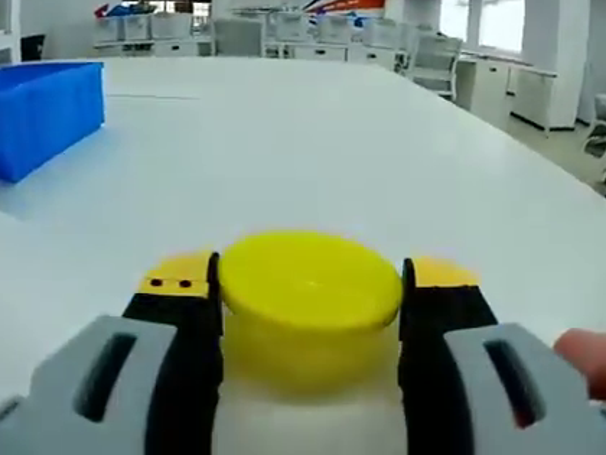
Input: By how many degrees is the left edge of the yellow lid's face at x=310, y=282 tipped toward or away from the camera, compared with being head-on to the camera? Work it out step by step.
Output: Normal (right, down, forward): x=0.07, y=-0.82, z=-0.56
Result: toward the camera by 6 degrees
